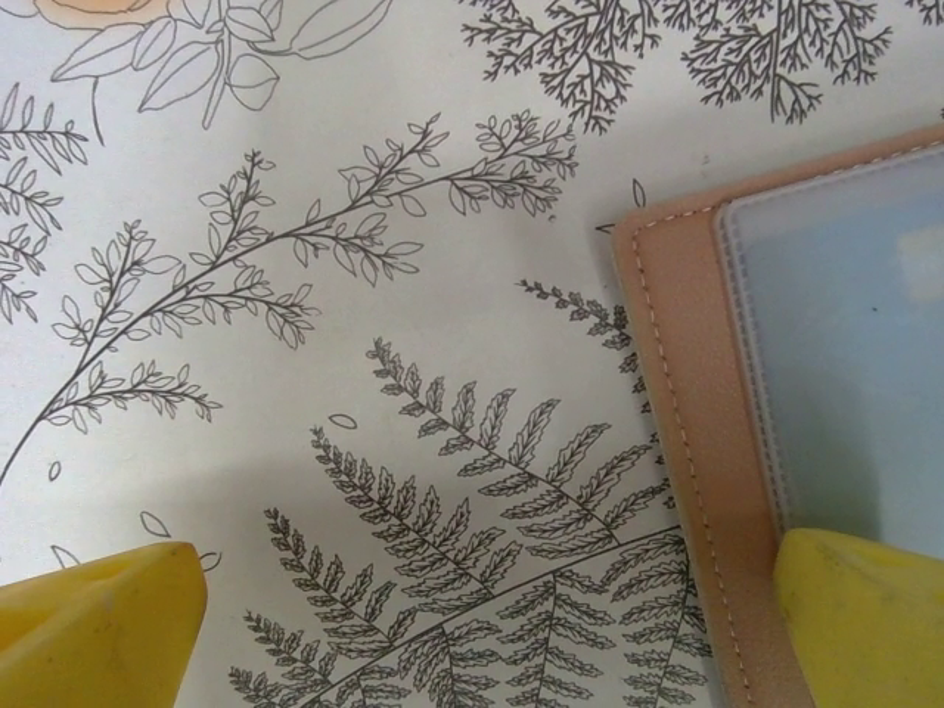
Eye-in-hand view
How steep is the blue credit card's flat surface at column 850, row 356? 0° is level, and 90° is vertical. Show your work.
Normal (right, down, forward): [-0.07, 0.08, -0.99]
Up: [-0.08, 0.07, -0.99]
Result: 1°.
